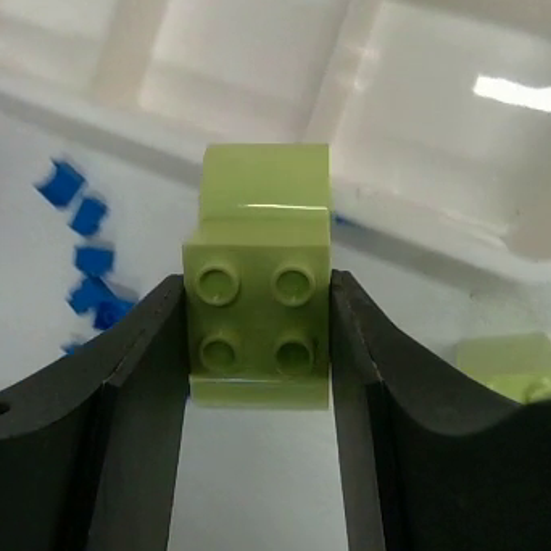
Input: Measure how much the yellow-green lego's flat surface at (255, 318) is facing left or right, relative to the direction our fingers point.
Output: 3° left
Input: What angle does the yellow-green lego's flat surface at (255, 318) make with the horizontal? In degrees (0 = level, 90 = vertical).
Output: 15°
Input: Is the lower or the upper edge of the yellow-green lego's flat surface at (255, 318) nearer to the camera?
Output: upper
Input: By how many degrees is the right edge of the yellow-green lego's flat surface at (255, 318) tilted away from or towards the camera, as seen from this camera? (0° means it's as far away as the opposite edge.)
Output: 5° towards
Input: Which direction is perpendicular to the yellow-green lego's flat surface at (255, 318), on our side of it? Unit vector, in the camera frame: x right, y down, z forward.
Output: (-0.05, 0.24, -0.97)
